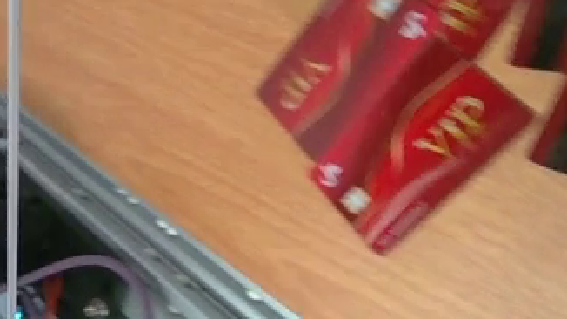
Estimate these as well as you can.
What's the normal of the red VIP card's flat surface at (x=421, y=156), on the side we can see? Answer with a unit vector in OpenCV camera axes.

x=-0.59, y=-0.01, z=-0.80

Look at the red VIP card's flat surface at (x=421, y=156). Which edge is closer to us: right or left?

Right

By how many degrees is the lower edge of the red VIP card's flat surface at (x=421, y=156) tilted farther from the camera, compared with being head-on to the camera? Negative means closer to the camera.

-1

